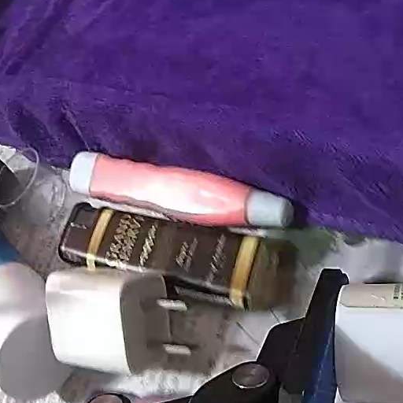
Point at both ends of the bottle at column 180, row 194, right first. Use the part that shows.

column 292, row 215 and column 69, row 171

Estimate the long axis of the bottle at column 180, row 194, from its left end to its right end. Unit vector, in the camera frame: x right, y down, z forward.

x=0.86, y=0.16, z=-0.49

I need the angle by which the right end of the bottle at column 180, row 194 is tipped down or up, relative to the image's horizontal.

11 degrees down

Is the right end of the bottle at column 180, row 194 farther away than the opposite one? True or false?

False

